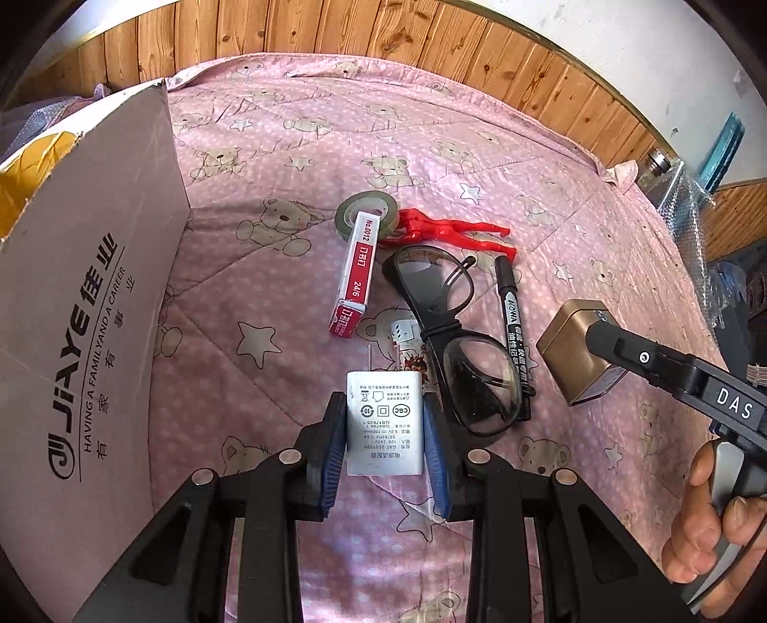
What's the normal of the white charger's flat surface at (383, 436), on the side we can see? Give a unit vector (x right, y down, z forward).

x=-0.03, y=-0.27, z=-0.96

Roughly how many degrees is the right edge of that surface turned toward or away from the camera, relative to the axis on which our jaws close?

toward by 2 degrees

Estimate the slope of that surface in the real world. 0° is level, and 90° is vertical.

20 degrees

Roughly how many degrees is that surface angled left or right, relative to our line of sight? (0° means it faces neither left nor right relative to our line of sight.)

left by 1 degree

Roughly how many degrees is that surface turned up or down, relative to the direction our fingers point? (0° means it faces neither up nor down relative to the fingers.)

up by 28 degrees

